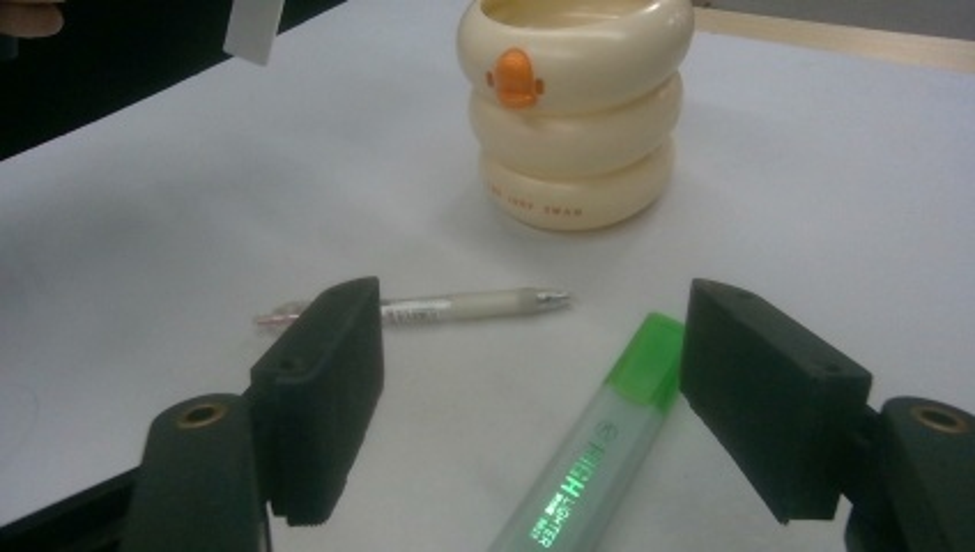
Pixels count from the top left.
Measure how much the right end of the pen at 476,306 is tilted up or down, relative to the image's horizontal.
up by 5 deg
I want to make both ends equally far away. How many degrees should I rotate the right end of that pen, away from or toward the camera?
turn it away from the camera by 7 deg
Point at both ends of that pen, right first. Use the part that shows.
571,298 and 380,314
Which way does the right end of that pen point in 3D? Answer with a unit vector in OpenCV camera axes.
[0.99, -0.09, -0.09]
